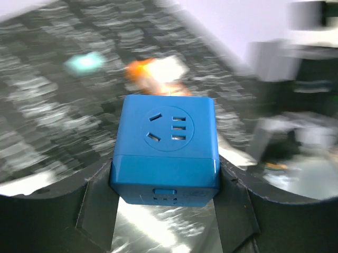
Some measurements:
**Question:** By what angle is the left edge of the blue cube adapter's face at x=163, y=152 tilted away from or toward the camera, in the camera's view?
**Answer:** away from the camera by 2 deg

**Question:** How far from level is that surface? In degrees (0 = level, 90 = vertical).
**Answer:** 23 deg

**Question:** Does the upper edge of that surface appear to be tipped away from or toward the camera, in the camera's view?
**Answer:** away from the camera

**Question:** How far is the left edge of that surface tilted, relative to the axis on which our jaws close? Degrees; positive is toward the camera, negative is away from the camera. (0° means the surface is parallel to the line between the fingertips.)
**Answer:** -1

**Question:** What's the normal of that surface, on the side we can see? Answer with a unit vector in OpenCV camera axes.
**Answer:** x=-0.01, y=-0.49, z=-0.87

